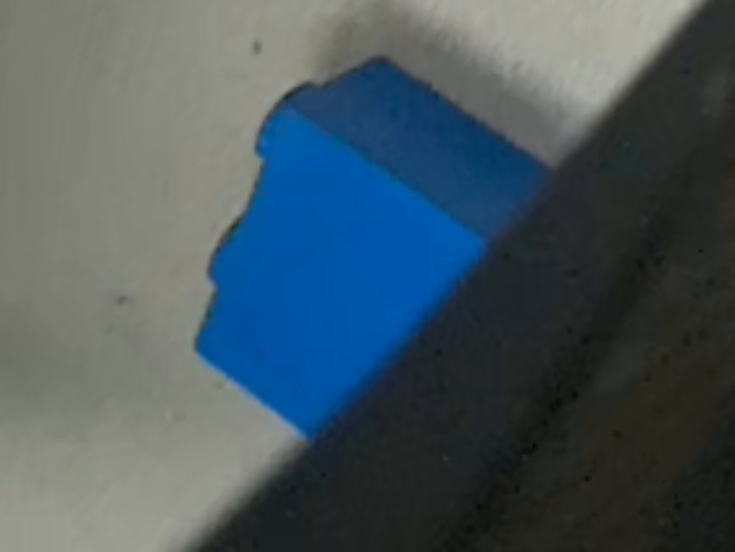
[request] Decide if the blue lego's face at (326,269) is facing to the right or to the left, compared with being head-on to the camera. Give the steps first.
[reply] Normal (right, down, forward): (-0.66, 0.31, -0.68)
Result: left
